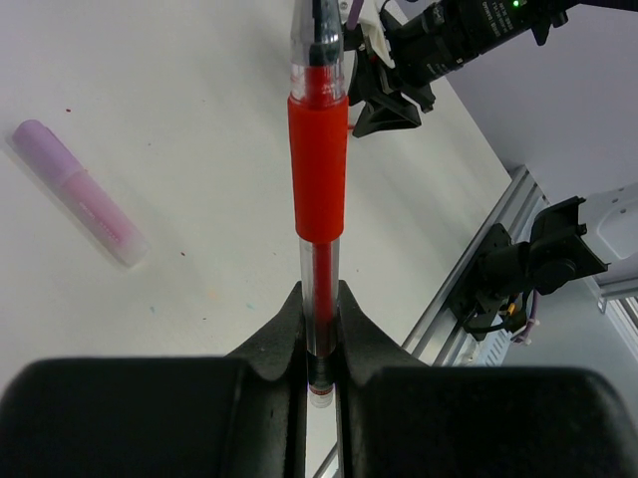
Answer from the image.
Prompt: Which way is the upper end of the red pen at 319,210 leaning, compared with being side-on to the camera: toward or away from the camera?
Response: Toward

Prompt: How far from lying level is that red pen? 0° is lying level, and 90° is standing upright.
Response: 48 deg

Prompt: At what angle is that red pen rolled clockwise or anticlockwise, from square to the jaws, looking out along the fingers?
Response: 0 deg

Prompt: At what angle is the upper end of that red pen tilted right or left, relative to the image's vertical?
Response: 1 deg left

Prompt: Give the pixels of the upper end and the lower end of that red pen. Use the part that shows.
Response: 317,0 and 321,406

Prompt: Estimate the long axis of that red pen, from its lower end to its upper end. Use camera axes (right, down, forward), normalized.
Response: [-0.01, -0.75, -0.66]

